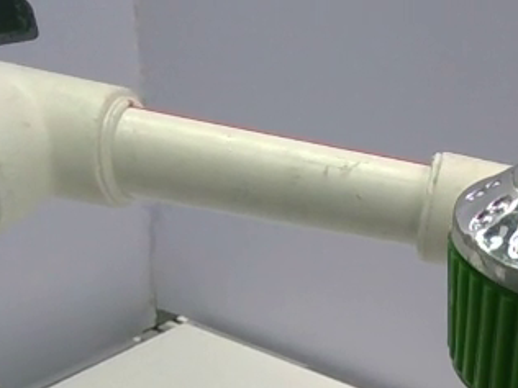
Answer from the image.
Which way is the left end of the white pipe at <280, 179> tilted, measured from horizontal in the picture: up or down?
Up
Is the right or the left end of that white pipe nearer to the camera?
Right
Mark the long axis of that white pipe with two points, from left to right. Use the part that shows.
<112, 149> and <424, 206>
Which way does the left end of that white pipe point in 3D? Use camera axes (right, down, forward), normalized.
(-0.95, -0.13, 0.29)
